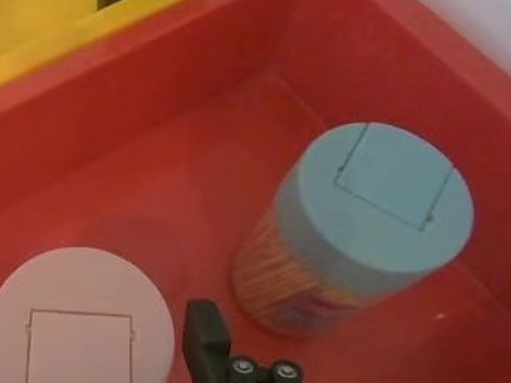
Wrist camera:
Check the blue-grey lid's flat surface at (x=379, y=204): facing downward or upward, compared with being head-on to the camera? Upward
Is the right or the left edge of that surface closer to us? The left edge
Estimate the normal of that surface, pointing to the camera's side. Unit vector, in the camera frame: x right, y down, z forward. [0.24, -0.41, -0.88]
